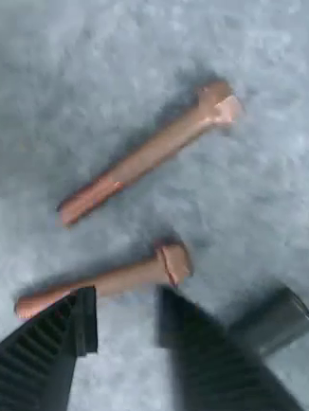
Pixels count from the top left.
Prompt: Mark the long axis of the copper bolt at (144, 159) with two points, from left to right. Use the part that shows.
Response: (60, 219) and (234, 94)

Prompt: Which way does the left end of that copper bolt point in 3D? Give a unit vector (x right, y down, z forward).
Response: x=-0.80, y=0.53, z=0.27

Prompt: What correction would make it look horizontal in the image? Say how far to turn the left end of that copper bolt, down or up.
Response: turn it up by 36 deg

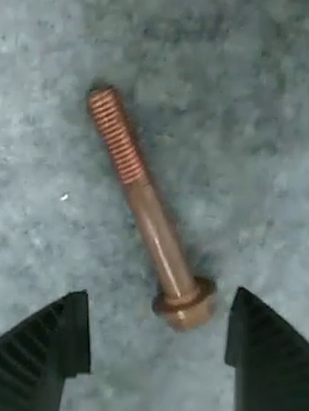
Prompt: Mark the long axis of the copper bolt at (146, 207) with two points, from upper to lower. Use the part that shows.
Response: (98, 87) and (195, 326)

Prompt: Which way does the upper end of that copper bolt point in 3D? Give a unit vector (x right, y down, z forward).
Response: x=-0.36, y=-0.90, z=-0.25

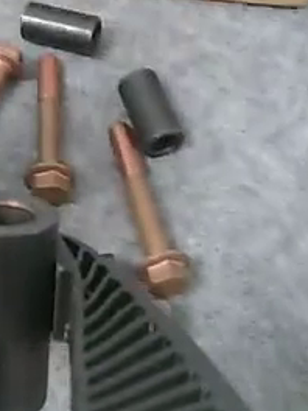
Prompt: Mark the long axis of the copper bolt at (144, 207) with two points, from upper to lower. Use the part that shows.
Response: (117, 122) and (172, 296)

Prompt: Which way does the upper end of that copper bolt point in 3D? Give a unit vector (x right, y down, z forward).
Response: x=-0.25, y=-0.79, z=0.55

